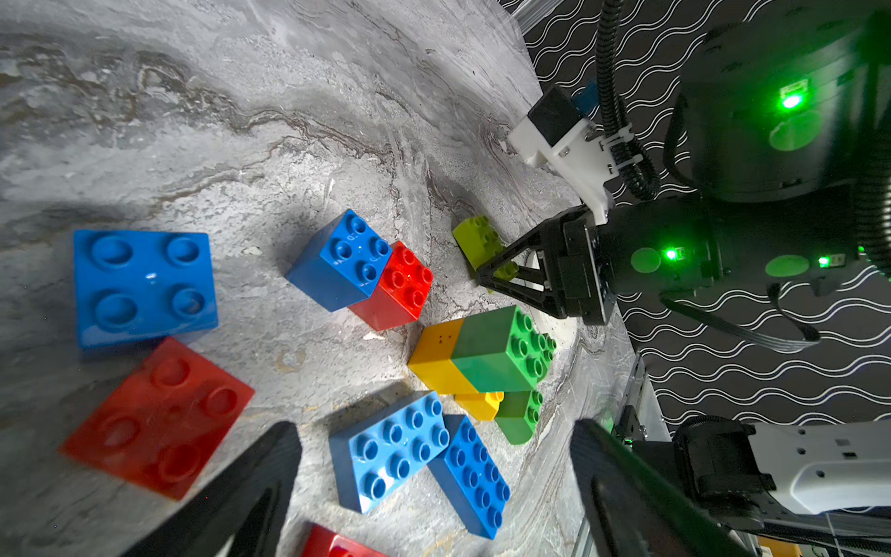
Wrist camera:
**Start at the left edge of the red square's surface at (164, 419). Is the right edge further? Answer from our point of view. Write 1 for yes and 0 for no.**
1

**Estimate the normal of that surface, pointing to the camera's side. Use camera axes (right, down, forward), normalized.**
[0.77, -0.30, -0.56]

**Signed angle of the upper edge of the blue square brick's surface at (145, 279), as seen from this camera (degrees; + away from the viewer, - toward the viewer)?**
16

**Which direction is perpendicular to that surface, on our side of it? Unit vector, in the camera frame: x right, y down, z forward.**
[0.72, -0.28, -0.64]

